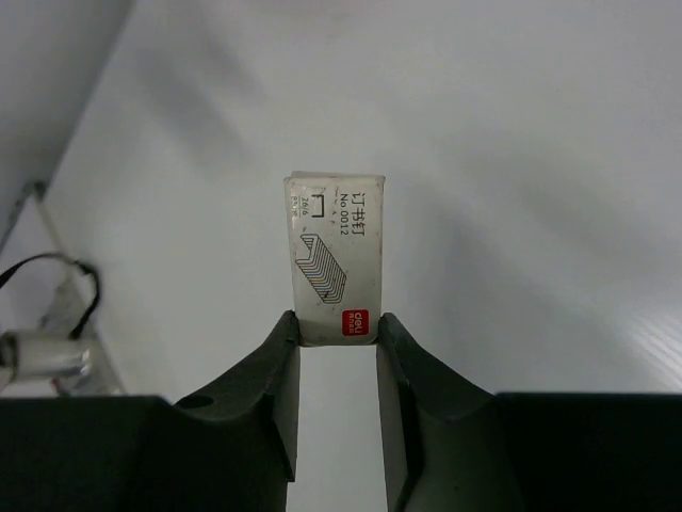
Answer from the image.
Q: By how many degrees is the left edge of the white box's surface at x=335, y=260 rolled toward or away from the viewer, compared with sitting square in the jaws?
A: 2° toward the viewer
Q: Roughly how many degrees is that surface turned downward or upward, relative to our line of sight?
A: 11° downward
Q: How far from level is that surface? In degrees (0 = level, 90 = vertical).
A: 39°
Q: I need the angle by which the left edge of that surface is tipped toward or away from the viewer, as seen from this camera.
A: 1° toward the viewer
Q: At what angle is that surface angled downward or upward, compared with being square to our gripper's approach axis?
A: 38° upward
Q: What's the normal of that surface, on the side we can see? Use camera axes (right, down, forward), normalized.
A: x=0.03, y=0.18, z=-0.98
